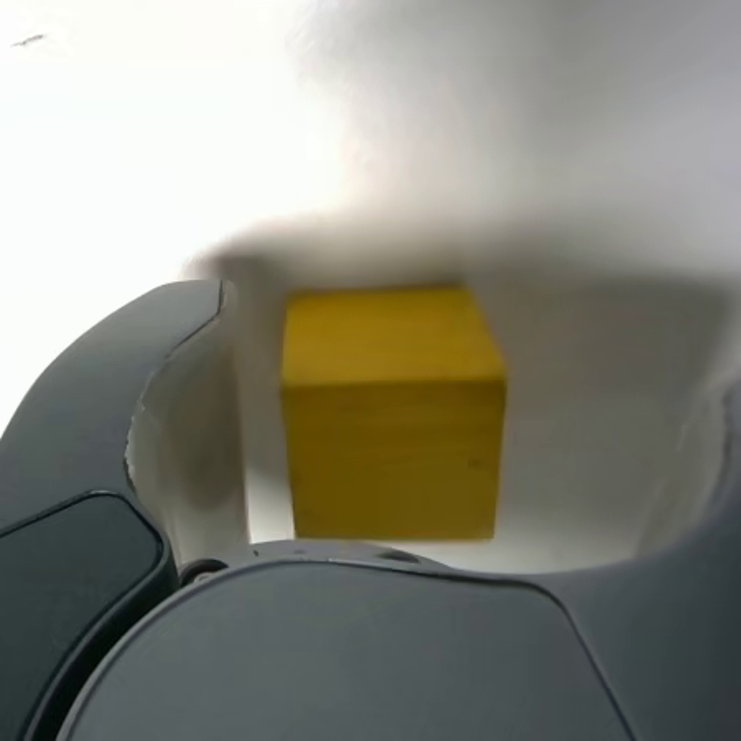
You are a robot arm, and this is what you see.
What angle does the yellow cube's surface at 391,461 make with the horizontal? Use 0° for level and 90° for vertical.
7°
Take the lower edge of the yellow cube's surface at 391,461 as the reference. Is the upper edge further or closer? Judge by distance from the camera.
closer
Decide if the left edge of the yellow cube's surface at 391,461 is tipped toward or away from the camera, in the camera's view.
toward
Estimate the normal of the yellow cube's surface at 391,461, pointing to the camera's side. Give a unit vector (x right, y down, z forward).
[0.10, 0.44, -0.89]
